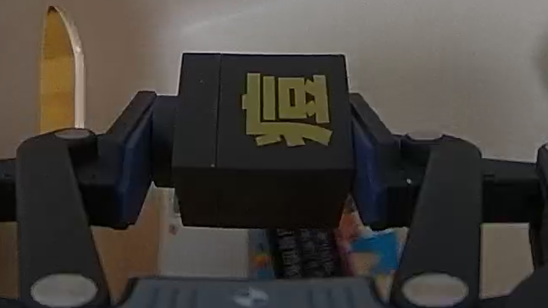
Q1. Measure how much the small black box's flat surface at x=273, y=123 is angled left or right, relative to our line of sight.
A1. 1° left

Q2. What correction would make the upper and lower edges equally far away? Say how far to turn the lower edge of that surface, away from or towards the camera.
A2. turn it 35° away from the camera

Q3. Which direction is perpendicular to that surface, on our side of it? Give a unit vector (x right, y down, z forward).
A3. x=-0.02, y=-0.53, z=-0.85

